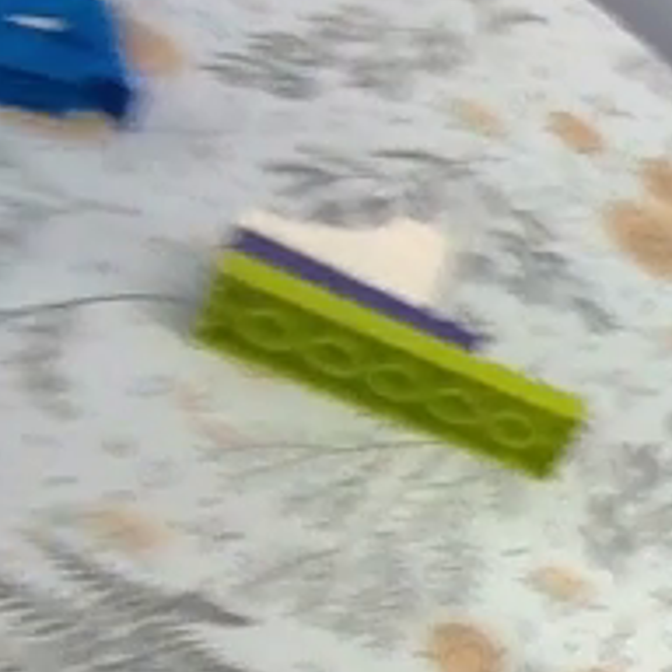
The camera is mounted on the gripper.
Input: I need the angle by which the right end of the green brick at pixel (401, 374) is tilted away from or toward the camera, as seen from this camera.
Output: 3° away
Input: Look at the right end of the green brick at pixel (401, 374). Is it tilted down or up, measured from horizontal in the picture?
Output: Down
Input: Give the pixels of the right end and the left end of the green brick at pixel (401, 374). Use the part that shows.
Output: (572, 445) and (204, 293)
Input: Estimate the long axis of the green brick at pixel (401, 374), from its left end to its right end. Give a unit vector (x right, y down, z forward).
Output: x=0.93, y=0.38, z=0.02
